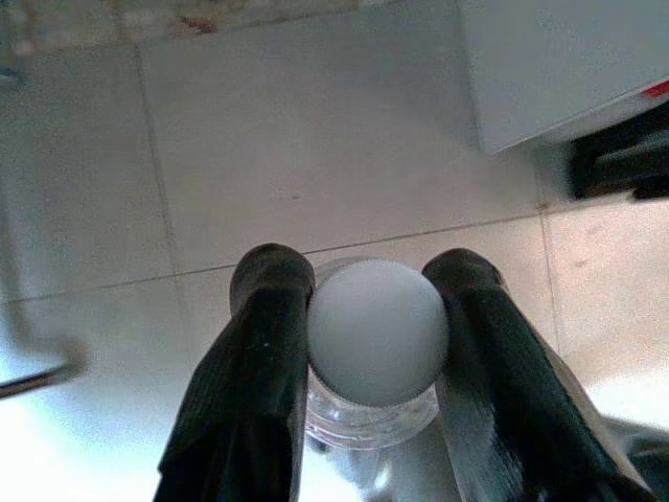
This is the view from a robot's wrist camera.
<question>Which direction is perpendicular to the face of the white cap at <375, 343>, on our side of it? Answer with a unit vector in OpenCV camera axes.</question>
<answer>[-0.05, -0.23, -0.97]</answer>
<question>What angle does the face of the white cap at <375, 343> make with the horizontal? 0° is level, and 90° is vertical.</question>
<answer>18°</answer>
